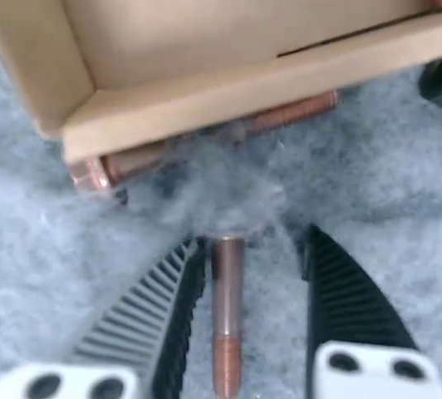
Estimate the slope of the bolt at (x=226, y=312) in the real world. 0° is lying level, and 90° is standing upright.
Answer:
1°.
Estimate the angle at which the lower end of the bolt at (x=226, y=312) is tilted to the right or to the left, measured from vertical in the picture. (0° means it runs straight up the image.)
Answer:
0°.
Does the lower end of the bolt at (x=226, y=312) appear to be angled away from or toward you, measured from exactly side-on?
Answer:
Away.
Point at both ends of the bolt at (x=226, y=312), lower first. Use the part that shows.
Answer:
(x=226, y=398) and (x=227, y=236)
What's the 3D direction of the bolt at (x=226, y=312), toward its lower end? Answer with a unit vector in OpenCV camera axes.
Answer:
x=0.00, y=0.97, z=0.25
